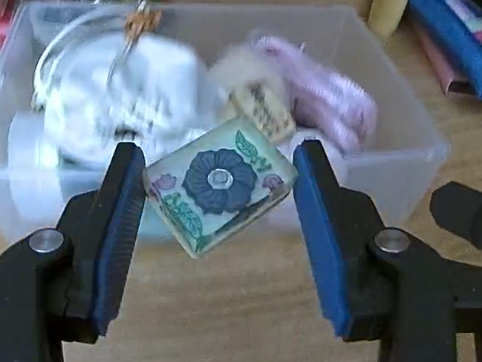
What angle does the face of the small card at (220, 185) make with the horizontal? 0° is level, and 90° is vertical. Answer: 25°
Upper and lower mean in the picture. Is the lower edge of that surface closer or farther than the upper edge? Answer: closer
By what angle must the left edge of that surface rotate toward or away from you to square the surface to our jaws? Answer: turn it 3° toward me
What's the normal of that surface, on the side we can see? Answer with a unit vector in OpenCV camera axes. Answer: (-0.01, -0.28, -0.96)
